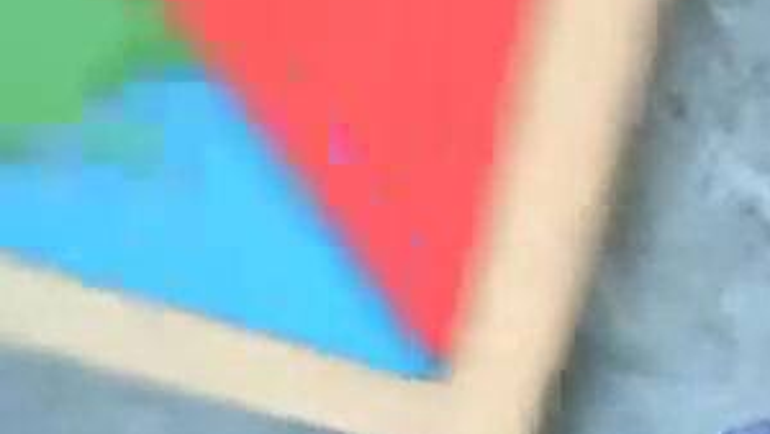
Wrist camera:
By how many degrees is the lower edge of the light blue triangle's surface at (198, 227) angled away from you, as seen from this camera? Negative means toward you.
27
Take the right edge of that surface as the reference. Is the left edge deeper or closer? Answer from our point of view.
Deeper.
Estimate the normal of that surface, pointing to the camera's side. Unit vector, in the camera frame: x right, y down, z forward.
[-0.24, 0.42, -0.88]
